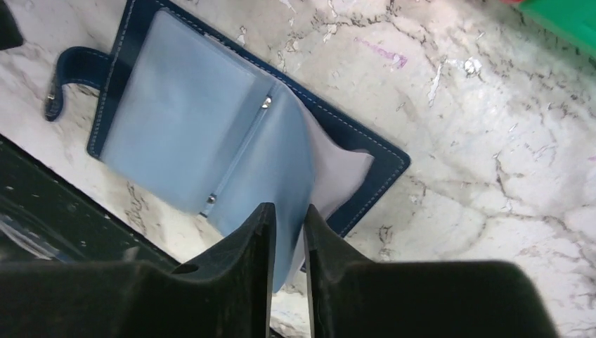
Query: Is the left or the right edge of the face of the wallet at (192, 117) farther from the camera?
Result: the left edge
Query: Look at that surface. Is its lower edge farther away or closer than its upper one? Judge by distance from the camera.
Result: farther away
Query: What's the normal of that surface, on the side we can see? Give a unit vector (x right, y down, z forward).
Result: (-0.17, 0.38, -0.91)
